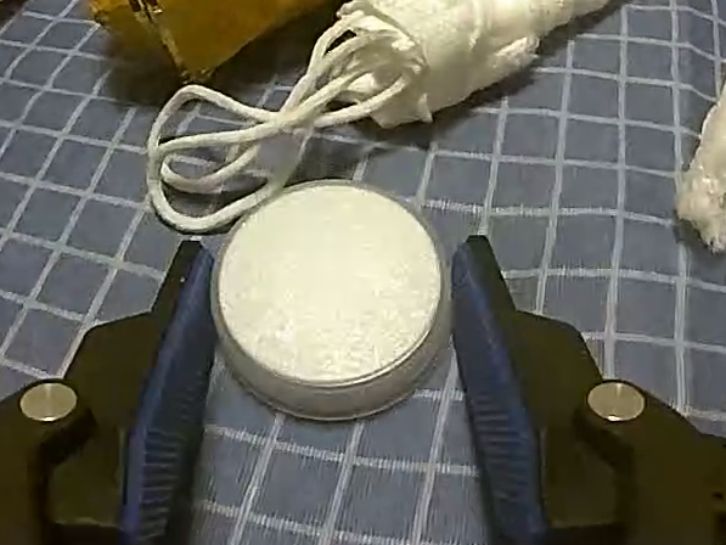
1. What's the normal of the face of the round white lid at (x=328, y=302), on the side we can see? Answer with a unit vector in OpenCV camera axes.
x=0.01, y=-0.34, z=-0.94
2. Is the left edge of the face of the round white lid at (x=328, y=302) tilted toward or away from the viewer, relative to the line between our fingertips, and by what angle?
away by 2 degrees
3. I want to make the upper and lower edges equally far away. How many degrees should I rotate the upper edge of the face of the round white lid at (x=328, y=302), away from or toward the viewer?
turn it toward the viewer by 18 degrees
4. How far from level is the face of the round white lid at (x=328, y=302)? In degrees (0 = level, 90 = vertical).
7 degrees
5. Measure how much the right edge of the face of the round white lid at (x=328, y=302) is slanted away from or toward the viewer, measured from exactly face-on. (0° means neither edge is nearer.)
toward by 2 degrees
